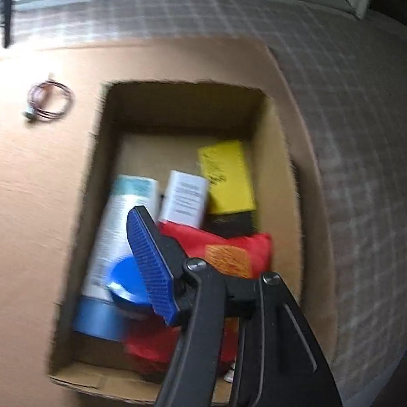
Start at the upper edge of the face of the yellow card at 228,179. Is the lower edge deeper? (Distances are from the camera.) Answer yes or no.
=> no
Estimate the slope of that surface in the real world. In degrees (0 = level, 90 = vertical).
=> 0 deg
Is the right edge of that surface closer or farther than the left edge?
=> farther
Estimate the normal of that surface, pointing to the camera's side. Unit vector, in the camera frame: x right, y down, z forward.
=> (0.23, -0.33, -0.92)
